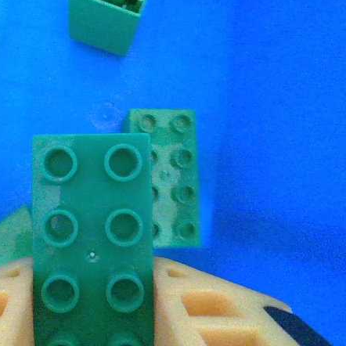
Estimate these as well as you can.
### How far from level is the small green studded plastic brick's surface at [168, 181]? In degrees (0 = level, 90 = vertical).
2 deg

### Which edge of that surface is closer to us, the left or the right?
The left edge

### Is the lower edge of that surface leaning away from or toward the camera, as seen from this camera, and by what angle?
Toward the camera by 3 deg

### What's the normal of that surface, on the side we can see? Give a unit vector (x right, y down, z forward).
(0.32, -0.08, -0.95)

